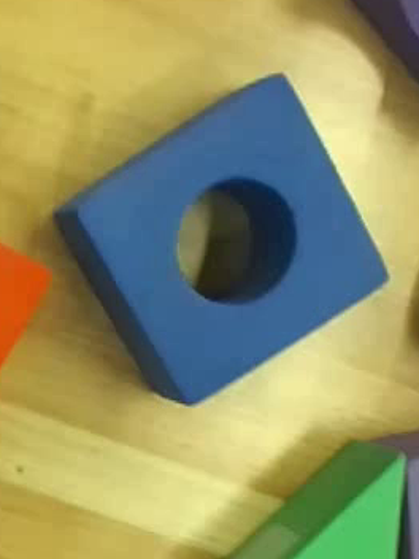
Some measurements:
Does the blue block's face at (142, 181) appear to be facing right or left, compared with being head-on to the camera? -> right
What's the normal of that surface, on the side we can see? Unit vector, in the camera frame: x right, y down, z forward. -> (0.32, 0.02, -0.95)
